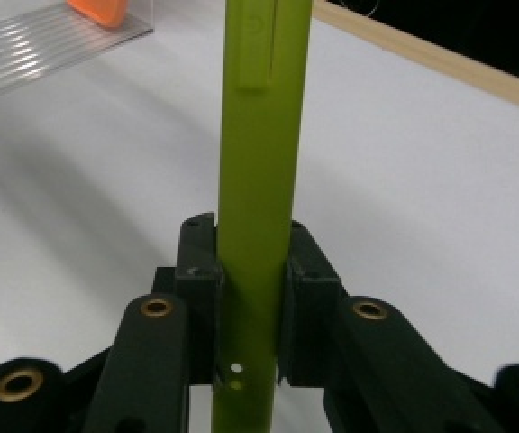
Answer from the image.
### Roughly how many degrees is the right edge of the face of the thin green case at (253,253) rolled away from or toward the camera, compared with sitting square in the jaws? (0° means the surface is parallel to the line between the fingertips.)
3° toward the camera

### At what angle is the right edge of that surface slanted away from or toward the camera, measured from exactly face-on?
5° away from the camera

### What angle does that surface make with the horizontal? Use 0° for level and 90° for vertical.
54°

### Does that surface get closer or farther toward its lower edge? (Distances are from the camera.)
Farther

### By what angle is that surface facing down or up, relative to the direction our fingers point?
3° up

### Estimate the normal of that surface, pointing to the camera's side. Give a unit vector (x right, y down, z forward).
x=0.10, y=0.26, z=-0.96

